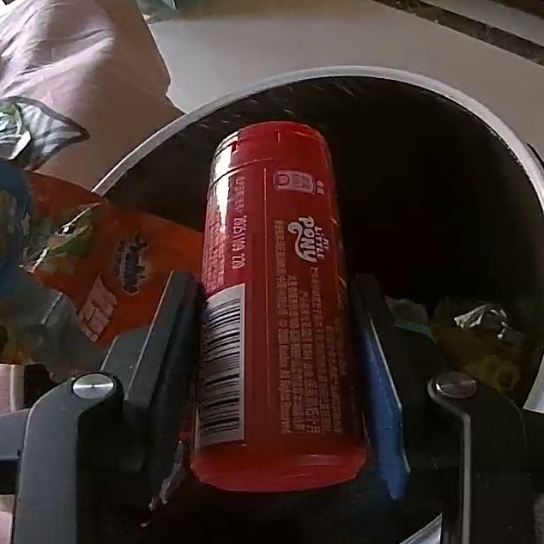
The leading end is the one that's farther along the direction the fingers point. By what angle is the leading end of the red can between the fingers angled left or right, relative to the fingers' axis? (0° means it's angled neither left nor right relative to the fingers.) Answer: 3 degrees left
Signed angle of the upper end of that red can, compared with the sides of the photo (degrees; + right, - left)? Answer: -3
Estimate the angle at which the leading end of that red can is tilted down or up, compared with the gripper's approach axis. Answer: 34 degrees up
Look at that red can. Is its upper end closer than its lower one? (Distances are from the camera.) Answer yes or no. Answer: No
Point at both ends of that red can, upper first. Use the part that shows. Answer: (265, 123) and (283, 491)
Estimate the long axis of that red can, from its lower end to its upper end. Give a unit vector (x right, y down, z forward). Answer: [-0.04, -0.88, 0.47]
